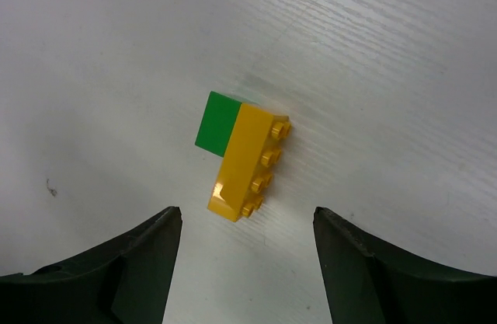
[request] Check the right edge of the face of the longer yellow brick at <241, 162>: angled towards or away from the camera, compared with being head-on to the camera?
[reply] towards
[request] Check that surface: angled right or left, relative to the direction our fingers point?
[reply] left
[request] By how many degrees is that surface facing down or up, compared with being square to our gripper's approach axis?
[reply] up by 39 deg
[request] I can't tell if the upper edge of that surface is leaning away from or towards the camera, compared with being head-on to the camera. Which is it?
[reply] towards
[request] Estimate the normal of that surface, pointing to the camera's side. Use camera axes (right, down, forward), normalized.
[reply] (-0.35, 0.13, -0.93)
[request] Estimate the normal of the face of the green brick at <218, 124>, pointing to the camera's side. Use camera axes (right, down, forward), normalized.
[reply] (-0.35, 0.11, -0.93)
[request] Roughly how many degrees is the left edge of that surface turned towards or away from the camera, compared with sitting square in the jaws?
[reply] away by 20 deg
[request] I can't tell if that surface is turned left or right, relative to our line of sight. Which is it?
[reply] left
